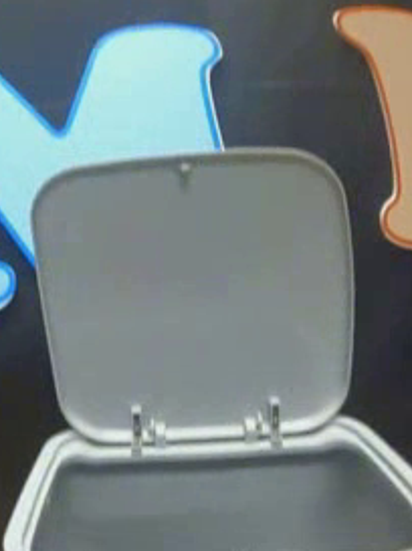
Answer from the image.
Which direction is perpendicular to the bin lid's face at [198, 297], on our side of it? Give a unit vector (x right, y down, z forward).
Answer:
(0.10, 0.11, -0.99)
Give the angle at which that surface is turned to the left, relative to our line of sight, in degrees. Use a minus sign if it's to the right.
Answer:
-5
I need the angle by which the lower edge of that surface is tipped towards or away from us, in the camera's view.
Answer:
Away by 8 degrees.
